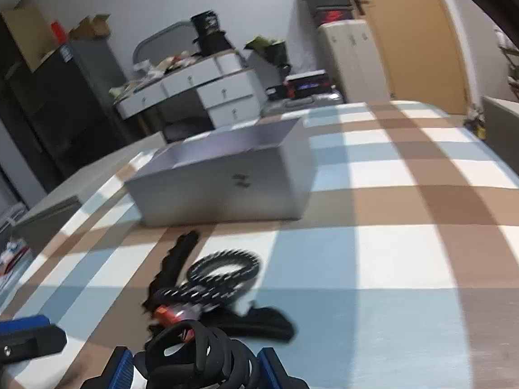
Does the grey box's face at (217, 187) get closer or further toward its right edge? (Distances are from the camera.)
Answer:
closer
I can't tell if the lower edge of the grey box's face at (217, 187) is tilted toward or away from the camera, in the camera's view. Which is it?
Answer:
away
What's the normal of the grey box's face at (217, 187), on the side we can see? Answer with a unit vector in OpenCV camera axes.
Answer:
(-0.33, 0.49, -0.81)
